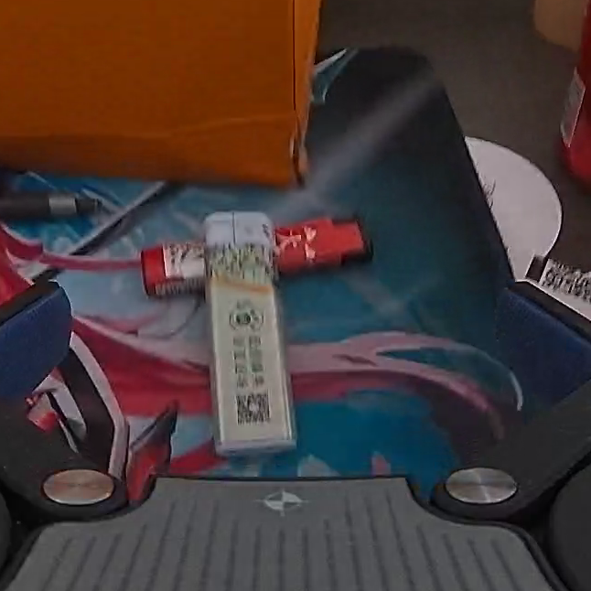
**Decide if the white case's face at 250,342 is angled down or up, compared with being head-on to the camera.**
up

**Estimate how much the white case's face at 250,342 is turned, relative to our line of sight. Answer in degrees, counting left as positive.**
5

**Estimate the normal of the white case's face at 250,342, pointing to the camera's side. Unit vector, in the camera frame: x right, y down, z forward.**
(-0.02, -0.50, -0.87)

